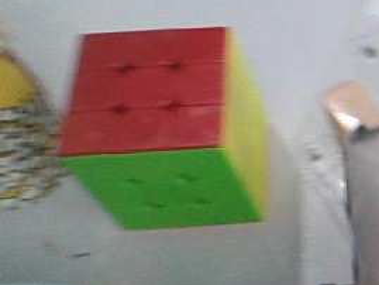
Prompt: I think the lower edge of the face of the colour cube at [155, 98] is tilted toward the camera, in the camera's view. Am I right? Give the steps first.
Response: Normal (right, down, forward): x=-0.24, y=-0.62, z=-0.75
Result: yes

